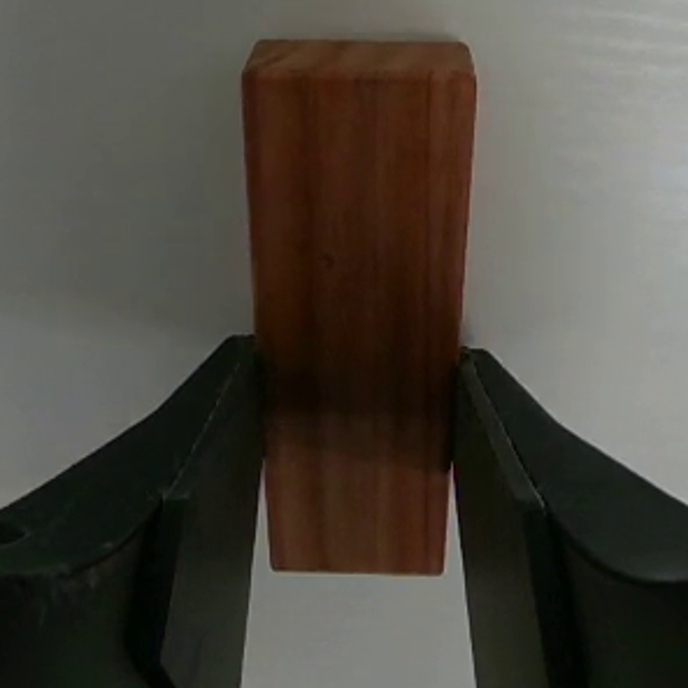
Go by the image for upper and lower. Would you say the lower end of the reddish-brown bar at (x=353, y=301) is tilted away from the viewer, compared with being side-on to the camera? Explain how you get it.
Ends: lower (x=351, y=572); upper (x=356, y=41)
Axis, upper to lower (right, down, forward): (0.00, 0.82, 0.58)
Result: yes
